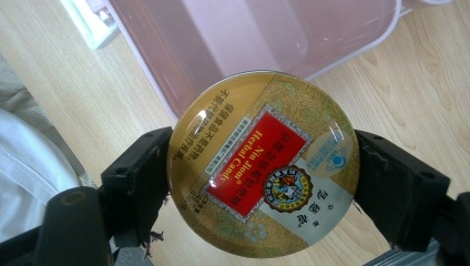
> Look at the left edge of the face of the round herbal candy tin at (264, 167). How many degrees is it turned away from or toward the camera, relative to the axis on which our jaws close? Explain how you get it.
Normal (right, down, forward): (-0.02, 0.13, -0.99)
Line between the fingertips: (1.00, 0.01, 0.01)
Result: away by 1 deg
